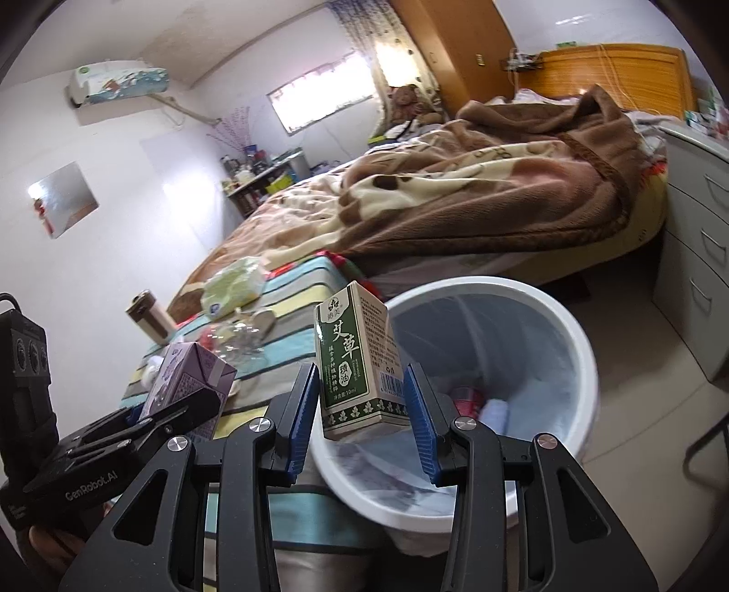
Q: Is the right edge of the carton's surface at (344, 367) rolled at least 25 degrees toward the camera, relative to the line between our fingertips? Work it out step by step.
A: Normal (right, down, forward): [-0.56, -0.49, -0.67]
Line between the fingertips: [1.00, 0.00, 0.03]
Result: yes
